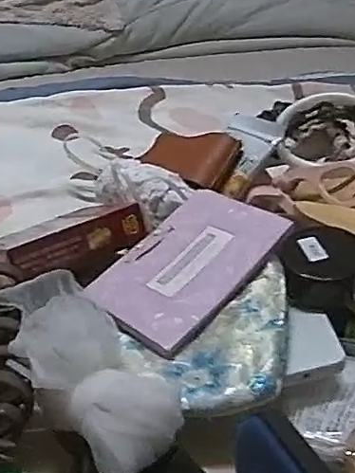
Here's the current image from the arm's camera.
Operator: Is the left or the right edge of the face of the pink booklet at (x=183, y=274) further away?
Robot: Left
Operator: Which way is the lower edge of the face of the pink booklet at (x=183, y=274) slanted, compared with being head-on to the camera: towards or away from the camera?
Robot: Towards
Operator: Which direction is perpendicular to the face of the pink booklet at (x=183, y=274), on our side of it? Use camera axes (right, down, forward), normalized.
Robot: (-0.25, -0.75, -0.61)
